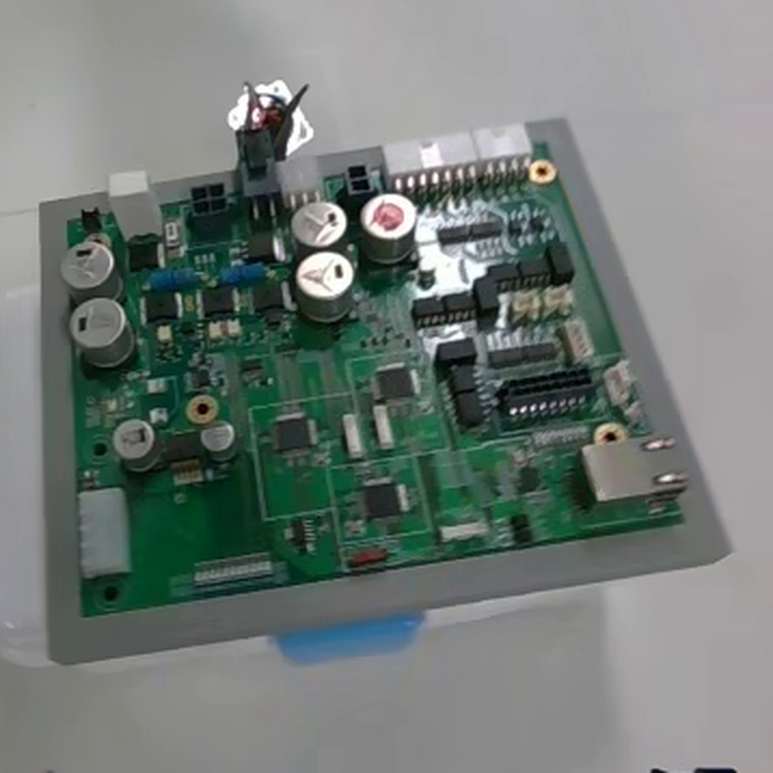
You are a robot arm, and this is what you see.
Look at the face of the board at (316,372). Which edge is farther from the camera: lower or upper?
The upper edge.
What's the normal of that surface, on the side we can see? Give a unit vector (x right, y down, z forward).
(0.03, -0.41, -0.91)
